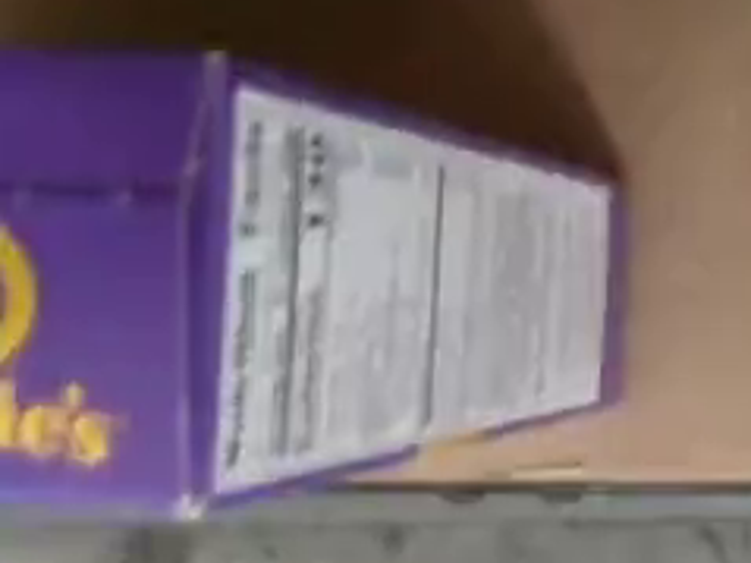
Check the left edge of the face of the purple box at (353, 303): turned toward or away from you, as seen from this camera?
Toward
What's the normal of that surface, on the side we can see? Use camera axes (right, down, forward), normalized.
[0.95, 0.04, -0.32]
